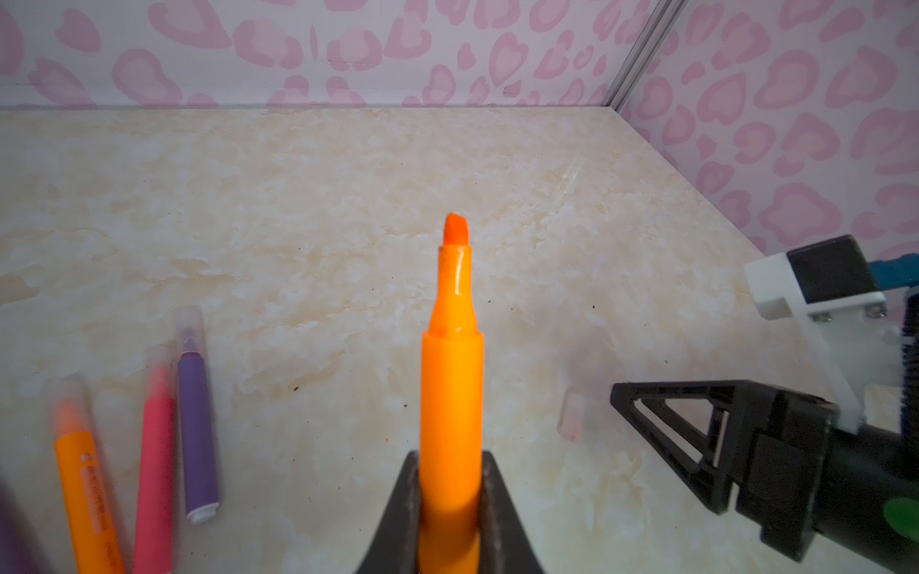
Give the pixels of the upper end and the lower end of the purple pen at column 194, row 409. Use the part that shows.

column 187, row 306 and column 202, row 522

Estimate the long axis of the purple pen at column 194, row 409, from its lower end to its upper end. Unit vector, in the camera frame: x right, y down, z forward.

(-0.48, -0.73, 0.48)

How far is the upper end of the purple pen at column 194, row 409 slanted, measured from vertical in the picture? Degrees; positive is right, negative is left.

-4

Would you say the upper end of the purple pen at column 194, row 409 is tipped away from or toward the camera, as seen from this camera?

Away from the camera

